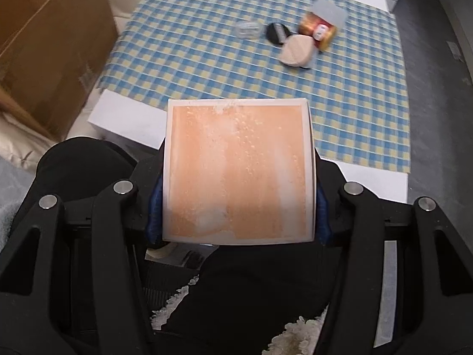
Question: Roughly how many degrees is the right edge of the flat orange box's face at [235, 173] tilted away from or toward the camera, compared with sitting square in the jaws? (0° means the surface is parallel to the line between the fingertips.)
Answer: 0°

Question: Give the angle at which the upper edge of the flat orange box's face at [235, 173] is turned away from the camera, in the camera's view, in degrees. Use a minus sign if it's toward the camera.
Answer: 2

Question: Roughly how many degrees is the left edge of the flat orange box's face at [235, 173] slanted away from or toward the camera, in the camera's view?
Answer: 0°

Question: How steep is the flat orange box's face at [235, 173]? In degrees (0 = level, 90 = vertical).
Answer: 11°

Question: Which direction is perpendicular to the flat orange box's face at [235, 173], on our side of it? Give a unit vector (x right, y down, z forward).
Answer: (0.00, -0.02, -1.00)

